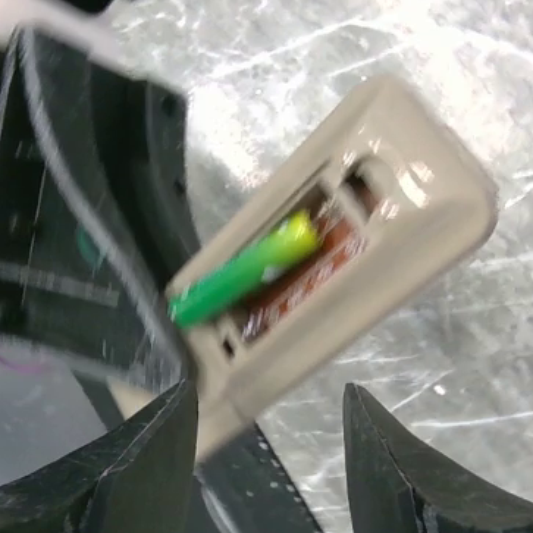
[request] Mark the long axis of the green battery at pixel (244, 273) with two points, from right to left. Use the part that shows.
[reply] (315, 227) and (173, 319)
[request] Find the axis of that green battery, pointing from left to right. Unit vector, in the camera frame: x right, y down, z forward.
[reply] (0.77, -0.49, -0.41)
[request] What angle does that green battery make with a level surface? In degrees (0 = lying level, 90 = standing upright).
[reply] 7 degrees.
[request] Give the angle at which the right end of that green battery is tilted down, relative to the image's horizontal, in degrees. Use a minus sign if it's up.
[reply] -33
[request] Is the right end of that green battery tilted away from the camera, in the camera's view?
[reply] No.
